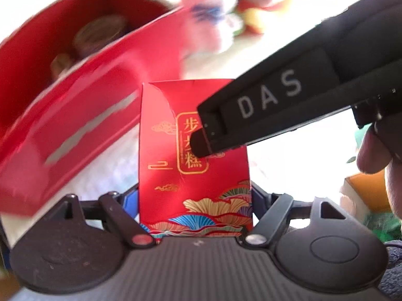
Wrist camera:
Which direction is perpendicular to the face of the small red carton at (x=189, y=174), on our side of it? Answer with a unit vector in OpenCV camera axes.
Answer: (0.03, -0.21, -0.98)
